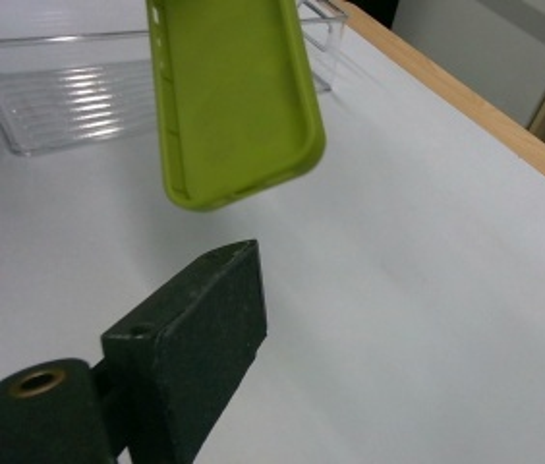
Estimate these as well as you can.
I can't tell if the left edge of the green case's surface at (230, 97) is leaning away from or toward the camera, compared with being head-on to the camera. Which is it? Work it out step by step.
Normal (right, down, forward): x=-0.53, y=-0.27, z=-0.80
Result: Away.

